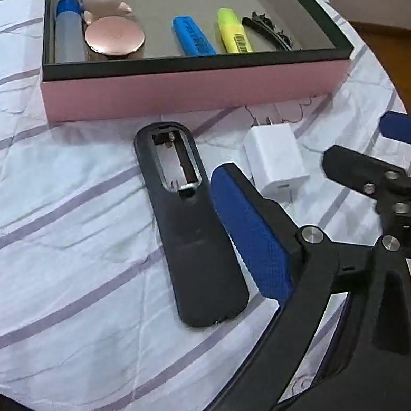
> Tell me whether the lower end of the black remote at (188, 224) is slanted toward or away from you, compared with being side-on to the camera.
Toward me.
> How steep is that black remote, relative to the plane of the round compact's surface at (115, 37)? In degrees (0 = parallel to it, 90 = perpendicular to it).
2°.
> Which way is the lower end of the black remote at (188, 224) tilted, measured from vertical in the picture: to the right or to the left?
To the right.
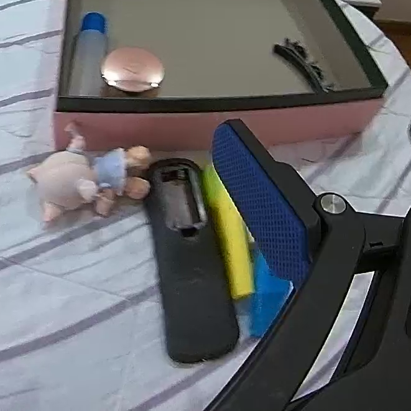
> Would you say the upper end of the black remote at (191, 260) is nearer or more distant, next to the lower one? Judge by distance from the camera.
More distant.
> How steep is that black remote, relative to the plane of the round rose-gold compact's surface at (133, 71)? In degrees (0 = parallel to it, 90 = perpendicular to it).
2°.
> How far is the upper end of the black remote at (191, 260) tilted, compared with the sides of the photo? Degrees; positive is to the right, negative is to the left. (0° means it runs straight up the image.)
-12
